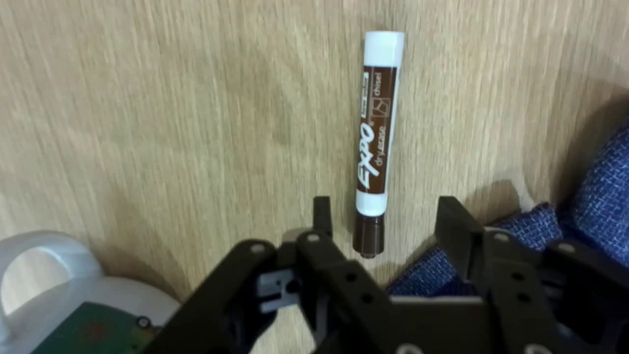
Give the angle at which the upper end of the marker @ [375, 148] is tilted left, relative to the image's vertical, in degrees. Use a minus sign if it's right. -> -4
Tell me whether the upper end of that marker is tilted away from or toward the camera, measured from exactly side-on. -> Toward.
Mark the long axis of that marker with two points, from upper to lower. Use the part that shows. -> [384, 31] and [366, 258]
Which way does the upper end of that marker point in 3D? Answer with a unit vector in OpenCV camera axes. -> x=0.01, y=-0.93, z=-0.36
